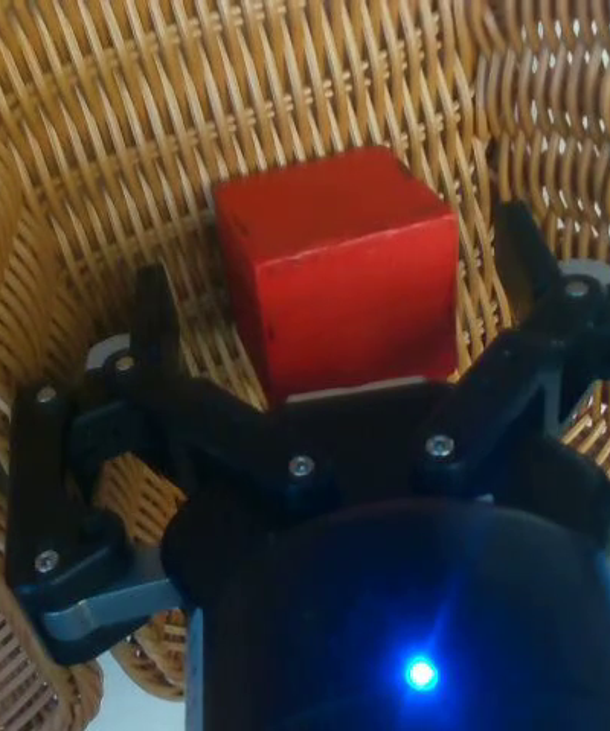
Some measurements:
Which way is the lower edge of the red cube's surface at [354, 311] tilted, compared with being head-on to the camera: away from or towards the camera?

Away

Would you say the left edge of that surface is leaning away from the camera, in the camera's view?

No

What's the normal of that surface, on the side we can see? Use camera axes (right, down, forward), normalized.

x=0.26, y=0.53, z=-0.81

